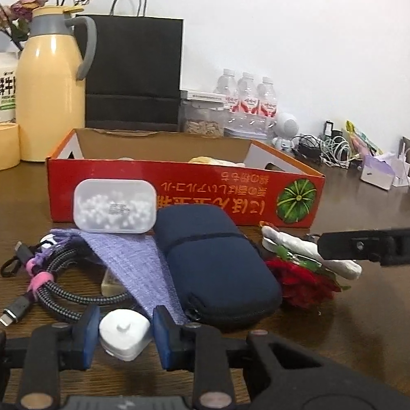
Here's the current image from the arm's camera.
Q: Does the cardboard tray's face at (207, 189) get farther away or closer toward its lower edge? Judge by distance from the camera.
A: Farther away.
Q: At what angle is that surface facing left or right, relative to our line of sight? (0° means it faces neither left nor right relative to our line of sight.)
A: 16 degrees right.
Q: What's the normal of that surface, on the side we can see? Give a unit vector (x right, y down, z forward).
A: (0.25, 0.42, -0.87)
